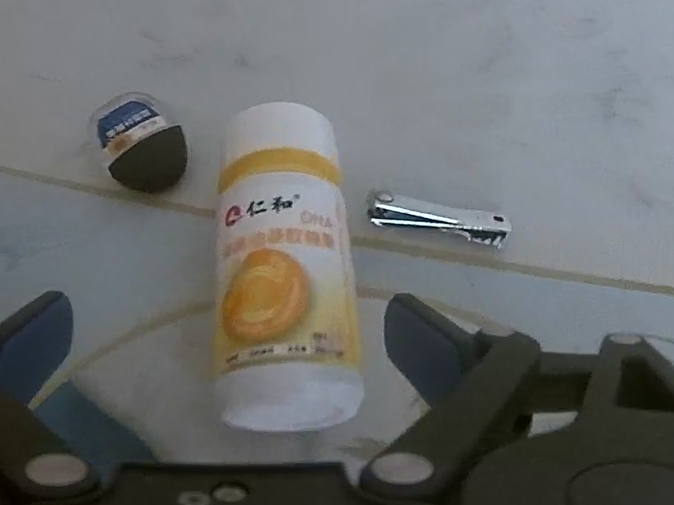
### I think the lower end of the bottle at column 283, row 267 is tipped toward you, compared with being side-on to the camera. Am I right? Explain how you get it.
Ends: lower column 288, row 431; upper column 275, row 103
Axis, upper to lower (right, down, forward): (0.09, 0.87, -0.48)
Result: yes

